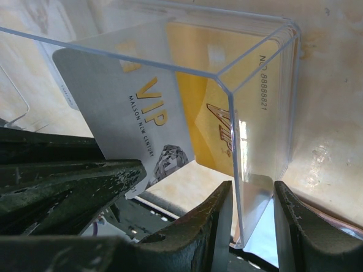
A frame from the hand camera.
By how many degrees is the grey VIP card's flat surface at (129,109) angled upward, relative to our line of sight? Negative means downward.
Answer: -21
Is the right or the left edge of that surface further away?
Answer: the right edge
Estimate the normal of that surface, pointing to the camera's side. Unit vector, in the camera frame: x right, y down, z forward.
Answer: (0.60, 0.38, -0.70)
